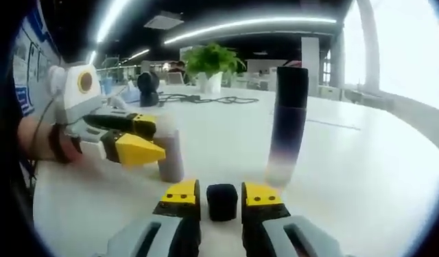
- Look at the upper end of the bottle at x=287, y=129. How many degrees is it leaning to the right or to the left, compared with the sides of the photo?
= 7° to the right
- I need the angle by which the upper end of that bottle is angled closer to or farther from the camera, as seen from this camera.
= 22° closer to the camera
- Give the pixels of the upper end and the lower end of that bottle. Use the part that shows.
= x=291, y=67 and x=276, y=190
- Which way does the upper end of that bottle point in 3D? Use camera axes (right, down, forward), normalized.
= (-0.02, -0.94, -0.33)
